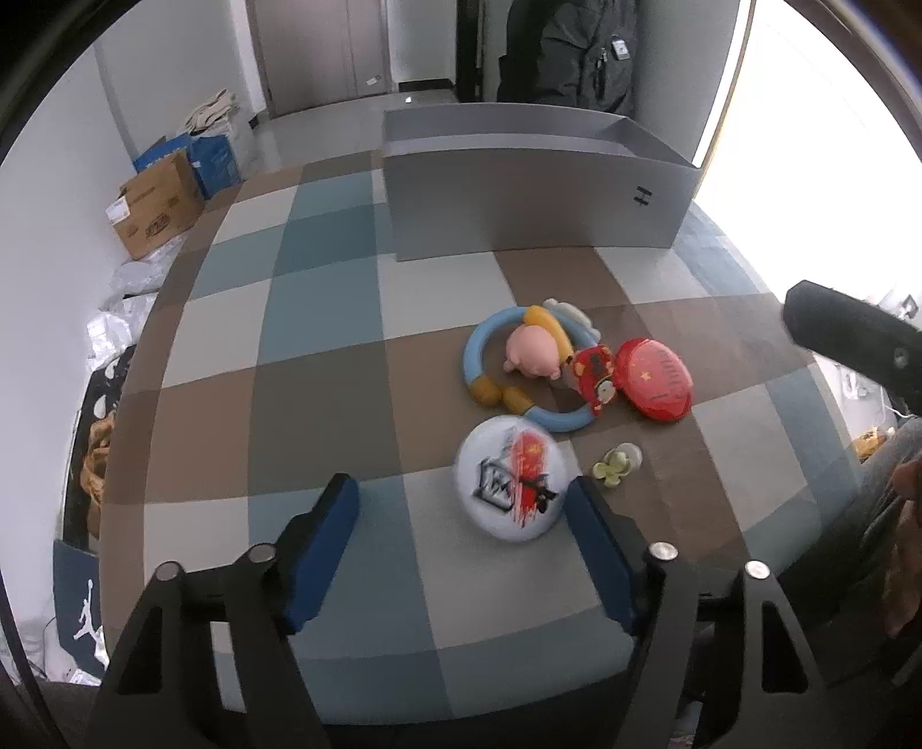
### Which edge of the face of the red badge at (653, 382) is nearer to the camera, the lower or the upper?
the lower edge

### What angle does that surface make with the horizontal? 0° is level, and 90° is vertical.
3 deg

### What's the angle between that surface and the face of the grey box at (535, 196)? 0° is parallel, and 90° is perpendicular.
89 deg

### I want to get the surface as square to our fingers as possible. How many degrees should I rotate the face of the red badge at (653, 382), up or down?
turn it down by 44 deg

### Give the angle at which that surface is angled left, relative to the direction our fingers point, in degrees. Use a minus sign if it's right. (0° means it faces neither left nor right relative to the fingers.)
-4

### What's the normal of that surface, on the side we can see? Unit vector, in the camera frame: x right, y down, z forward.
x=0.06, y=-0.53, z=-0.85

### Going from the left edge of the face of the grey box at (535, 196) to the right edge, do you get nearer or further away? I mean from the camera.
further away

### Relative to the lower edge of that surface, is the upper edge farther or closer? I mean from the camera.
closer

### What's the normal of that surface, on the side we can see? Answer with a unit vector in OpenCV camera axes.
x=0.17, y=0.83, z=-0.53

